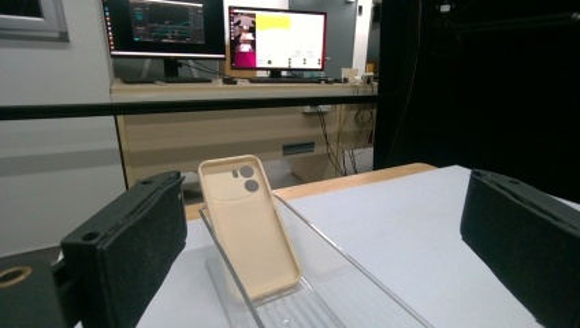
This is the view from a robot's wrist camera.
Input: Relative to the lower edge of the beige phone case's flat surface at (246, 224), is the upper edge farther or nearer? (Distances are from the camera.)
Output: Farther
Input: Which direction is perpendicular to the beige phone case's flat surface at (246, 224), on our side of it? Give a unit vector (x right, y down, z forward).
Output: [0.21, -0.57, -0.80]
